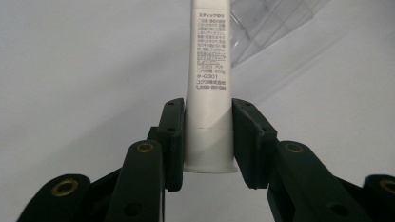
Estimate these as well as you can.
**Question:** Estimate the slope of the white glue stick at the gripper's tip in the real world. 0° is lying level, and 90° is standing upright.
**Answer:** 8°.

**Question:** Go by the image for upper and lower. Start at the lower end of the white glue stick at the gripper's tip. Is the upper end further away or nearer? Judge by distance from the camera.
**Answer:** Further away.

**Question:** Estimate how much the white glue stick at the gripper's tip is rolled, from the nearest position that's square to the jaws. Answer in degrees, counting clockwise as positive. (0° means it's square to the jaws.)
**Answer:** 2

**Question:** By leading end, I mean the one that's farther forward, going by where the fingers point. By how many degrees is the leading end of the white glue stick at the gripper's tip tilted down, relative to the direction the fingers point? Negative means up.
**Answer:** -67

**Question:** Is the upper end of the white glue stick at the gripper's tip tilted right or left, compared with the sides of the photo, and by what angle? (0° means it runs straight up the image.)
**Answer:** Right by 2°.

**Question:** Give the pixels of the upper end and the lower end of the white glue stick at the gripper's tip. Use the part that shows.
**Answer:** (211, 0) and (206, 173)

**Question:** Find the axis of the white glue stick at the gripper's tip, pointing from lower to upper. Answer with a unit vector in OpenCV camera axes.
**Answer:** (0.03, -0.99, 0.11)

